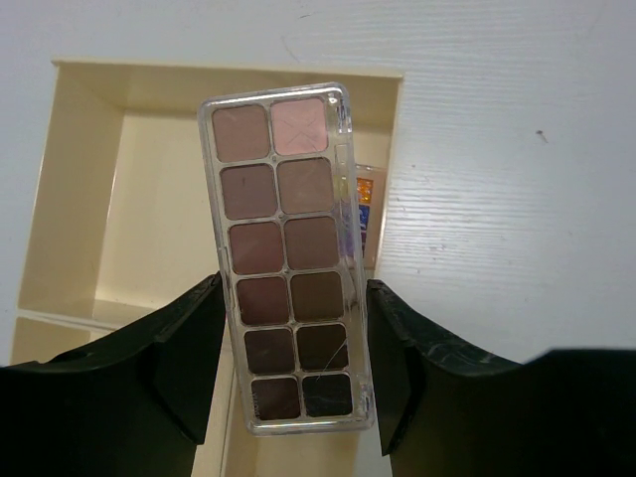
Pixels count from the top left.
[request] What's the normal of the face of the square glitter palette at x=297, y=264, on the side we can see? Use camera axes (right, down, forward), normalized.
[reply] (-0.03, 0.17, -0.98)
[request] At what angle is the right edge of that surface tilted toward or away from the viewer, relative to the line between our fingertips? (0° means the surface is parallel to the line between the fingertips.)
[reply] 2° toward
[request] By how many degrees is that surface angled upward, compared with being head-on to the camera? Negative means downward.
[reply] -14
